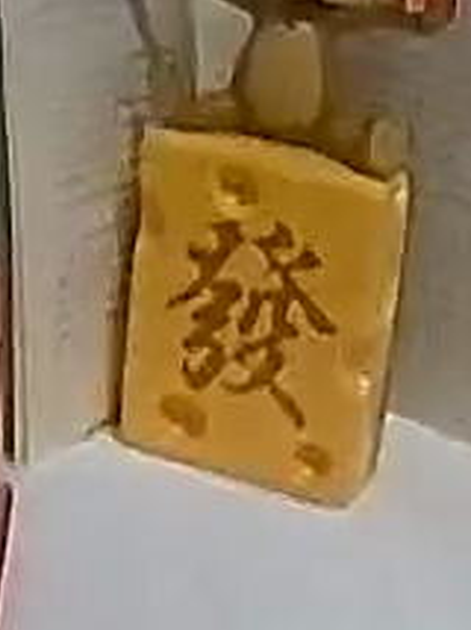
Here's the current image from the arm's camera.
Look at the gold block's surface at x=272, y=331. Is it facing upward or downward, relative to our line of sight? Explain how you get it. Normal (right, down, forward): [-0.27, 0.19, -0.94]
Result: down
